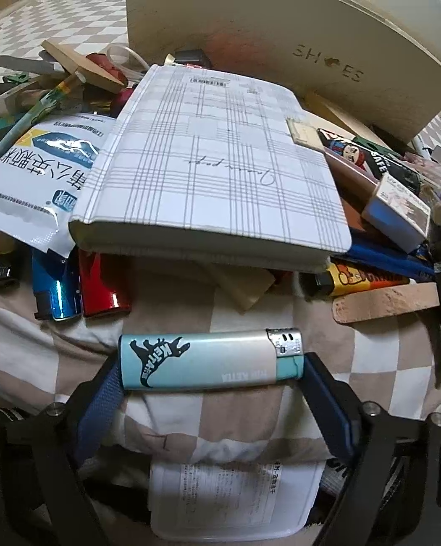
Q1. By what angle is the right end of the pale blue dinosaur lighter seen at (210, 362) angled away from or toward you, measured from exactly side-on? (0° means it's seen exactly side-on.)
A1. 5 degrees away from me

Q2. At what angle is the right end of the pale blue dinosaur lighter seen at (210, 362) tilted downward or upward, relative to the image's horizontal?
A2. 3 degrees upward

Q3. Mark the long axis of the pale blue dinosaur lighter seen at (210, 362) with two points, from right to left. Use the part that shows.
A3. (304, 353) and (116, 365)

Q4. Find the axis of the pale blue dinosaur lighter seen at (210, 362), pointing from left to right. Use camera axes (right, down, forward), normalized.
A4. [0.99, -0.03, 0.14]

